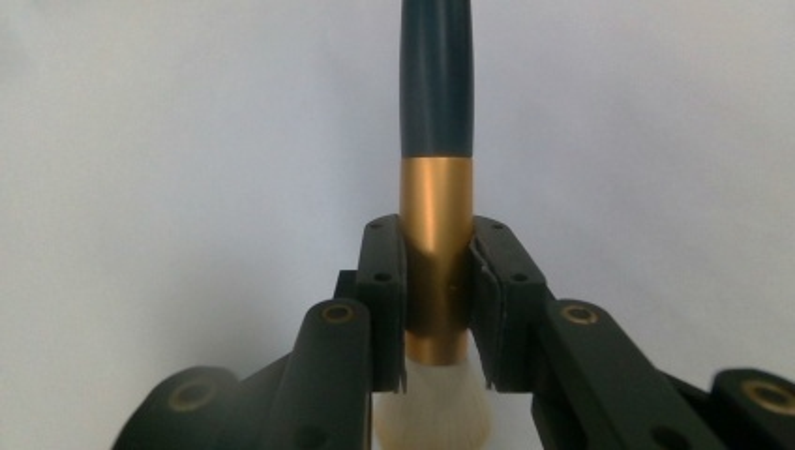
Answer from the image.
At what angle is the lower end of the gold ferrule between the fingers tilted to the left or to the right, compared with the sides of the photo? 0°
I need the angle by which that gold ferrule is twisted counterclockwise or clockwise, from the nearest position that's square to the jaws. 2° CCW
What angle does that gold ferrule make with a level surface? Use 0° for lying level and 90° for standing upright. 36°
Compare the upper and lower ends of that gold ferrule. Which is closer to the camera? upper
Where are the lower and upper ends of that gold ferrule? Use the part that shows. (437, 365) and (438, 158)
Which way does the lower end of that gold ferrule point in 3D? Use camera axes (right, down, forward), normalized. [0.02, 0.97, 0.25]
